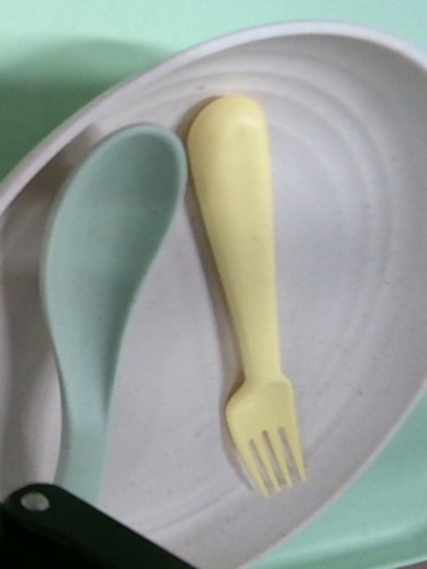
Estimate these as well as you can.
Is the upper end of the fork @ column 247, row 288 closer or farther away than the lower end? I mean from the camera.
closer

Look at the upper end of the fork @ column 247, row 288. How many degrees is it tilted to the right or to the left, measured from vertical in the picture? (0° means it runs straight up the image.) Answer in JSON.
{"direction": "left", "degrees": 8}

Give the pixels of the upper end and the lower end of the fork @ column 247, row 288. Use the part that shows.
column 221, row 97 and column 275, row 495

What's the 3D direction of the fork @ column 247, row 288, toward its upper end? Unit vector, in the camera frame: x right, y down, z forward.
[-0.11, -0.82, -0.56]

